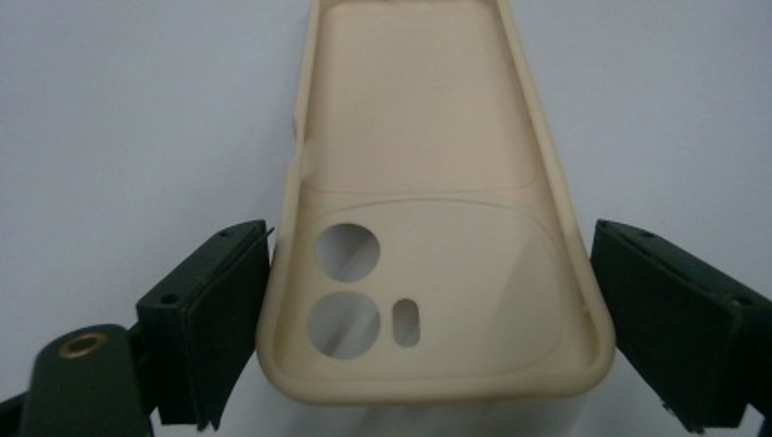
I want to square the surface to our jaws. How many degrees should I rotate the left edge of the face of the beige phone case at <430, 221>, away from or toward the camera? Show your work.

Normal (right, down, forward): [-0.02, -0.54, -0.84]
Line between the fingertips: [1.00, 0.01, 0.00]
Result: turn it 1° toward the camera

